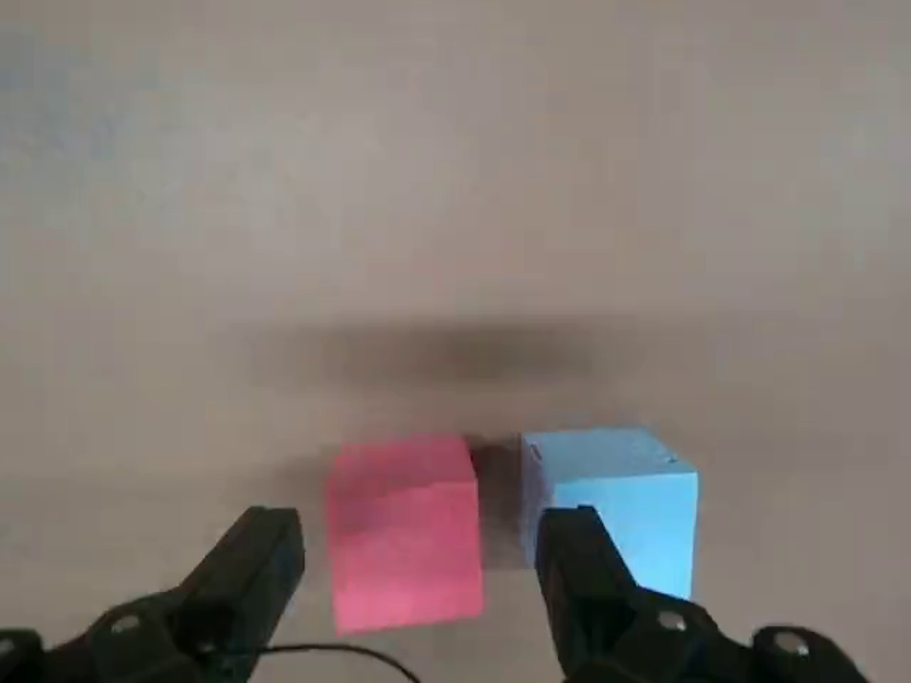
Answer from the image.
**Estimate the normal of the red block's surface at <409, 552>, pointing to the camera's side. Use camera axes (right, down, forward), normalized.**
x=0.09, y=0.13, z=-0.99

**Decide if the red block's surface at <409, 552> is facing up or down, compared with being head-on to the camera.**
down

